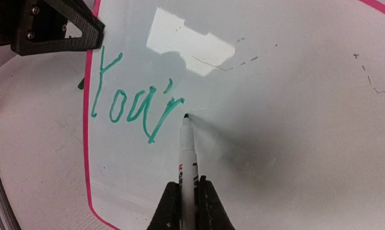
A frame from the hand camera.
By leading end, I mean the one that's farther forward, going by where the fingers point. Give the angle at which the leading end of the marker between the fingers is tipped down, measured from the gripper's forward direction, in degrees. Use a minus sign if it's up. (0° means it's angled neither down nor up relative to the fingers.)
4
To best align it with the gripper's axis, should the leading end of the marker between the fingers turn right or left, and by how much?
turn it 1 degree right
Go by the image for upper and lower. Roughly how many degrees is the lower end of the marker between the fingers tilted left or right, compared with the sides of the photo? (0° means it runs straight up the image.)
2 degrees right
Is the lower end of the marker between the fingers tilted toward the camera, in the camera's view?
yes
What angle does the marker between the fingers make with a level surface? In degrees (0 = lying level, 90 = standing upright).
29 degrees
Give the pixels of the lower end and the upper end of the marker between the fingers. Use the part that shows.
(191, 229) and (186, 113)
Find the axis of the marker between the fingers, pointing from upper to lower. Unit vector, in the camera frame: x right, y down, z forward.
x=0.05, y=0.50, z=-0.87
